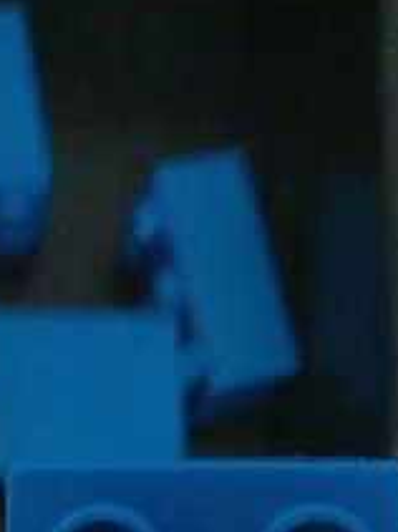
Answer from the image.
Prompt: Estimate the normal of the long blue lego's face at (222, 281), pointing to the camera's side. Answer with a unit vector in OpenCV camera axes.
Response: [0.13, -0.37, -0.92]

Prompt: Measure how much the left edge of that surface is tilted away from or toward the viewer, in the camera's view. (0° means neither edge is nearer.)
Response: 10 degrees toward.

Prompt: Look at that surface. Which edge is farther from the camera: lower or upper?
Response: Upper.

